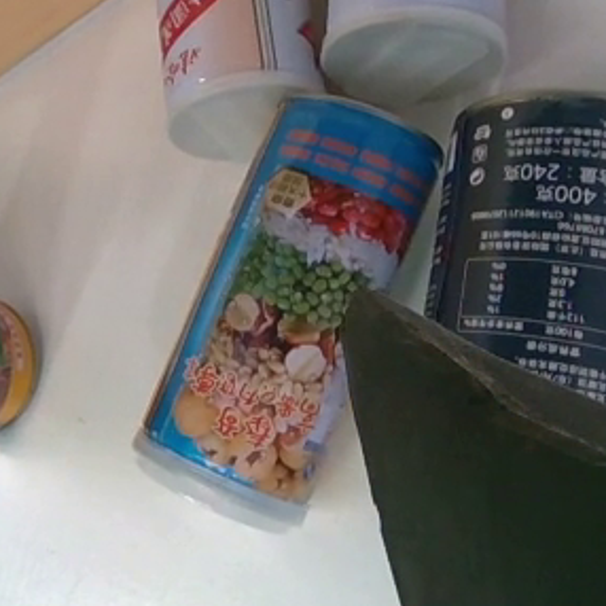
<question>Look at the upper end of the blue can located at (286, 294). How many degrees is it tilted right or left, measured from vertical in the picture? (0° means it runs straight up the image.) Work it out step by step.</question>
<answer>Ends: upper (357, 103); lower (213, 487)
Result: Right by 21 degrees.</answer>
